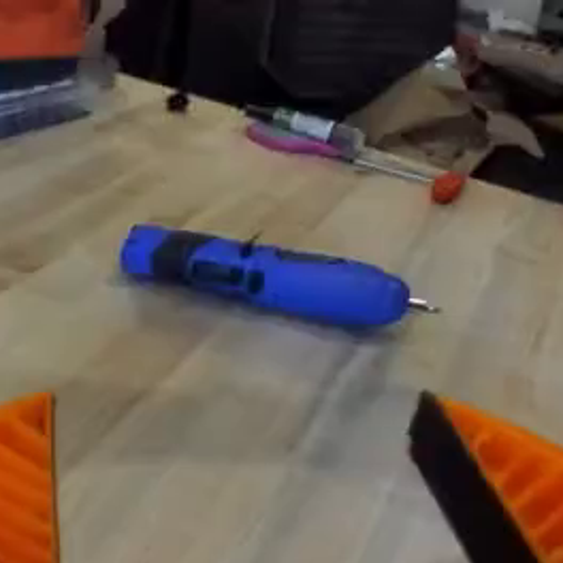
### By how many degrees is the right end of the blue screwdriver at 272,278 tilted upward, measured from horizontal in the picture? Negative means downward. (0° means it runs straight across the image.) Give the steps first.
Ends: right 437,313; left 122,246
Result: -12

